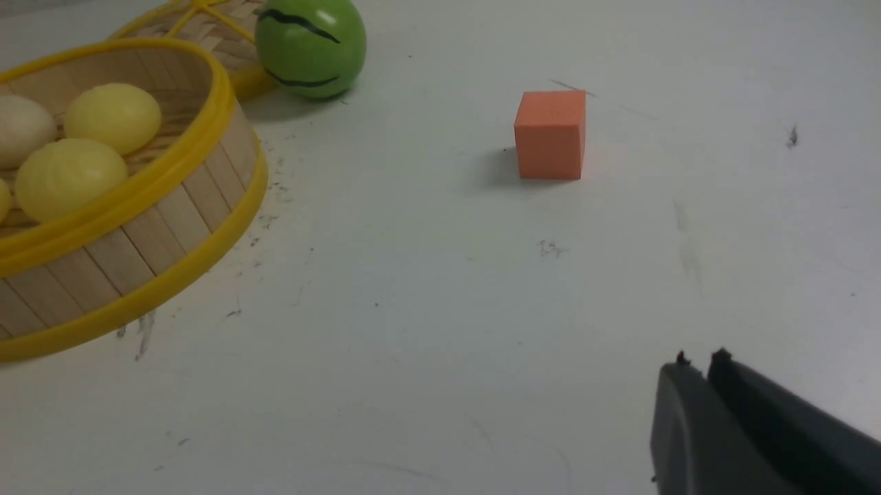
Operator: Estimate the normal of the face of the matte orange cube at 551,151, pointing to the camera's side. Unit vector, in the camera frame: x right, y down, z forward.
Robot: x=-0.23, y=0.70, z=-0.68
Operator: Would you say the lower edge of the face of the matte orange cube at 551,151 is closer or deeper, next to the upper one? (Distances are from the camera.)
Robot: Deeper.
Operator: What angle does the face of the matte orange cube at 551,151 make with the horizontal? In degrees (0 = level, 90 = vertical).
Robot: 90°.
